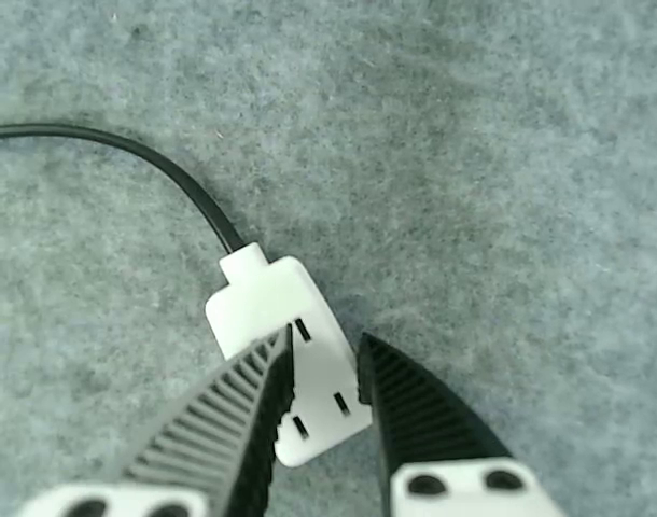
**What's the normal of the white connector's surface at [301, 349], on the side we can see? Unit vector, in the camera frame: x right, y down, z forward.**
(-0.04, -0.09, -0.99)

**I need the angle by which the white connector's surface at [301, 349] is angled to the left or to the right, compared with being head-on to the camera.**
6° to the left.

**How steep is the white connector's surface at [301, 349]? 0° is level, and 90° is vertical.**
12°.

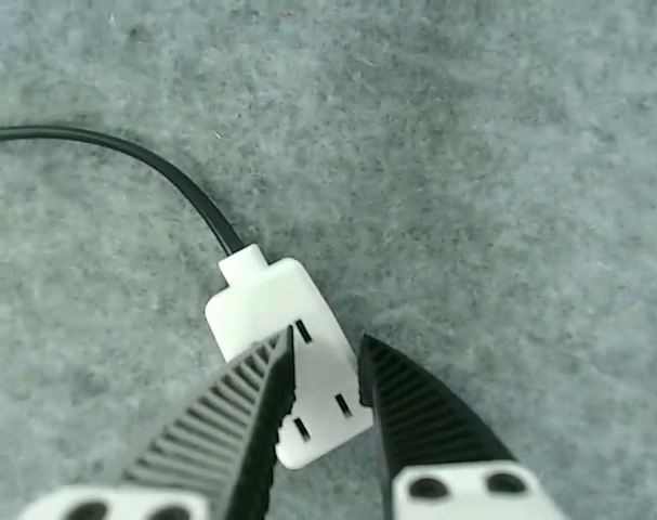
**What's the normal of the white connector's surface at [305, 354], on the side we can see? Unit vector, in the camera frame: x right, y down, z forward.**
(0.04, -0.01, -1.00)

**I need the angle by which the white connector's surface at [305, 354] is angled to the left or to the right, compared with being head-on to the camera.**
0°.

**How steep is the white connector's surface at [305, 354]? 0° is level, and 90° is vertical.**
5°.

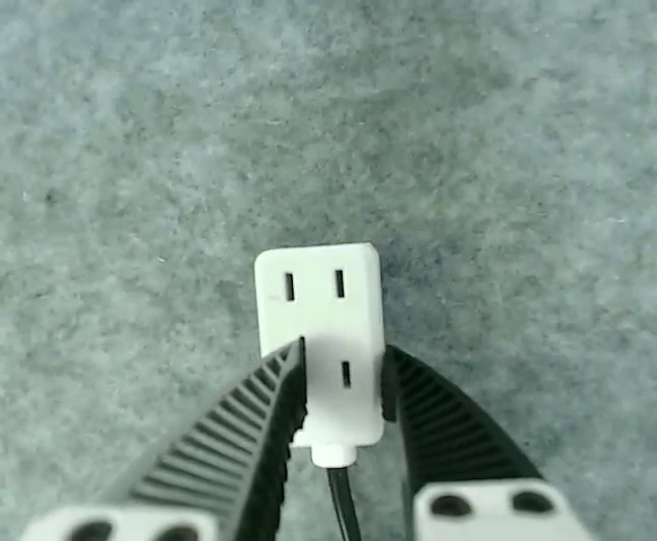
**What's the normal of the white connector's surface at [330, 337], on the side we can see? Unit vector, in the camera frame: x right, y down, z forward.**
(-0.19, 0.03, -0.98)

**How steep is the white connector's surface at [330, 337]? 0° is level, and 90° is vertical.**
8°.

